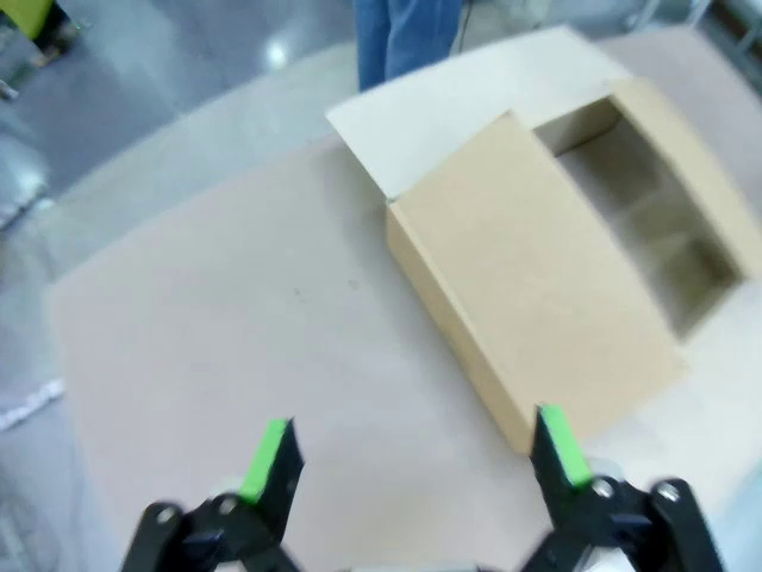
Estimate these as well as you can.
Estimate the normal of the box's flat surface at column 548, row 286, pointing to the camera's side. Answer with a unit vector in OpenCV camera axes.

[-0.46, -0.01, -0.89]

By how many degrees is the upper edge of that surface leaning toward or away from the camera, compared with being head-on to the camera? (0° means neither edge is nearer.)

0 deg

